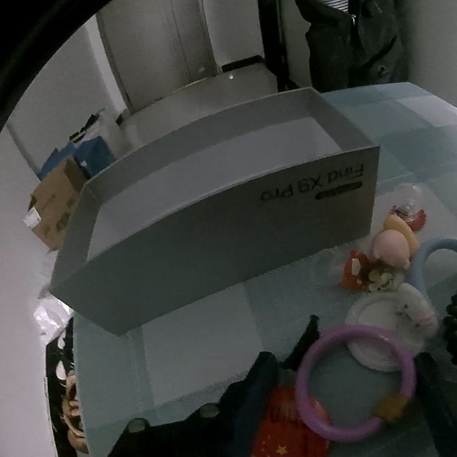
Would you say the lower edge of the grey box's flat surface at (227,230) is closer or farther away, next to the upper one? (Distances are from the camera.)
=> farther away
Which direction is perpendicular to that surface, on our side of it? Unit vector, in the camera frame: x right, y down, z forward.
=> (0.15, 0.67, -0.73)
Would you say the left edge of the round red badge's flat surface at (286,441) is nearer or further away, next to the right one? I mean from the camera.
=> further away
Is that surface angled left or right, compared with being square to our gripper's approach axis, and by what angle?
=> 2° right
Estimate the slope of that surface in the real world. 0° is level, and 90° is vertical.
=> 2°
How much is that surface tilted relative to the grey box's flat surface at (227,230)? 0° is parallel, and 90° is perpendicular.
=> 88°
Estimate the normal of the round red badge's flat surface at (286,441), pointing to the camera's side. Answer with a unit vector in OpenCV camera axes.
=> (-0.32, -0.64, -0.70)
